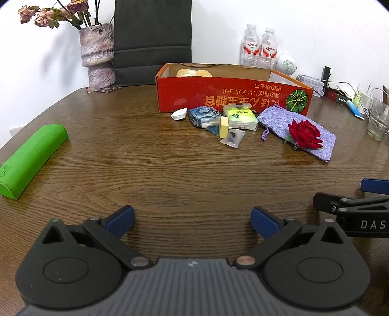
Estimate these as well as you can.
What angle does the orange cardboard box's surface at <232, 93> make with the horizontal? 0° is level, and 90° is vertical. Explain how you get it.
Normal (right, down, forward): x=0.06, y=0.63, z=-0.78
Up: x=0.01, y=-0.80, z=-0.60
Result: 88°
